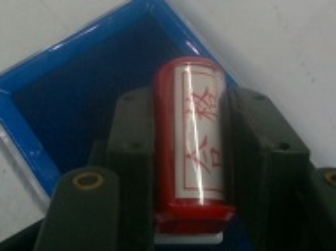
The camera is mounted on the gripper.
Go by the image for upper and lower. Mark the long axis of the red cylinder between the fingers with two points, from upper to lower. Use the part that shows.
(189, 57) and (192, 234)
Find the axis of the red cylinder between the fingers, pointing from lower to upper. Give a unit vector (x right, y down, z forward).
x=0.01, y=-0.96, z=0.29
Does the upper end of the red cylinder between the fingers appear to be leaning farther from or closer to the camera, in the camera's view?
farther from the camera
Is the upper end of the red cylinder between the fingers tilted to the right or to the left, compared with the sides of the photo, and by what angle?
1° to the left
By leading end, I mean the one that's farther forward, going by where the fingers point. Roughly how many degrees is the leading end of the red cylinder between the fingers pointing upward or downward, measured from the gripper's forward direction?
51° upward
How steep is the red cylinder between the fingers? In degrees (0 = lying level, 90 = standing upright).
0°
